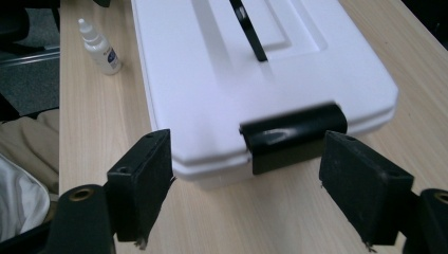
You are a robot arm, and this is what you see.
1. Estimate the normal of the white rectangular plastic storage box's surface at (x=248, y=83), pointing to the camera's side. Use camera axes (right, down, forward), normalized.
(0.02, -0.41, -0.91)
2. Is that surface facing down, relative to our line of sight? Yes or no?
No.
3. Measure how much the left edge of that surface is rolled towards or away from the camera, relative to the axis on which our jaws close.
0°.
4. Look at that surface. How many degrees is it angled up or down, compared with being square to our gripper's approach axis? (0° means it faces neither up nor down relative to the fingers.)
Up by 42°.
